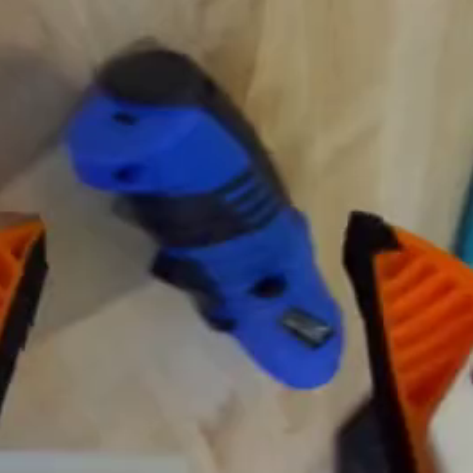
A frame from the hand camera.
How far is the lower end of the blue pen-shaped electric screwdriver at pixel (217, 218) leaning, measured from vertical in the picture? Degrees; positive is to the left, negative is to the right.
-34
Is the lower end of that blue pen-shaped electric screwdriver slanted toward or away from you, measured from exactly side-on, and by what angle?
away from me by 53°
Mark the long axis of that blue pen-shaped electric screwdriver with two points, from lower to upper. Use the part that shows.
(327, 381) and (111, 60)
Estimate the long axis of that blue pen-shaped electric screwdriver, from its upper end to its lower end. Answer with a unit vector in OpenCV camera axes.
[0.36, 0.54, 0.76]
